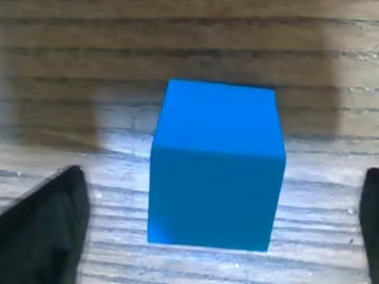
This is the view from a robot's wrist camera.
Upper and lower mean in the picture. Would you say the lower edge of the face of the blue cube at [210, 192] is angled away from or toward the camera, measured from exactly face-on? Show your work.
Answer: Normal (right, down, forward): (-0.06, 0.51, -0.86)
Result: away
